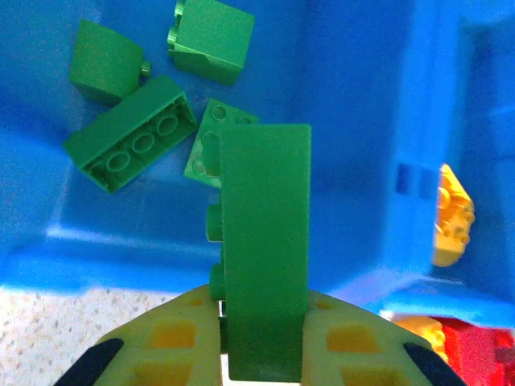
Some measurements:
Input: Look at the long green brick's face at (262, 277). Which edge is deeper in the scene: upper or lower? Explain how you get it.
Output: Normal (right, down, forward): x=-0.01, y=0.18, z=-0.98
Result: lower
